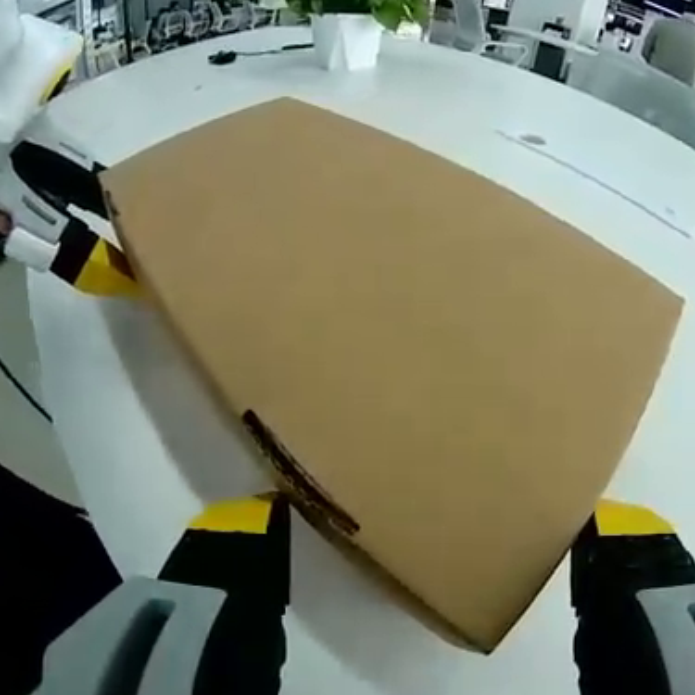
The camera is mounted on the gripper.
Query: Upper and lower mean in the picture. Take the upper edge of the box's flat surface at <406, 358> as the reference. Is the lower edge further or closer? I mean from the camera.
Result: closer
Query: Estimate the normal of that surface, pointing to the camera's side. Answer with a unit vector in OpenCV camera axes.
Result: (-0.05, -0.59, -0.81)
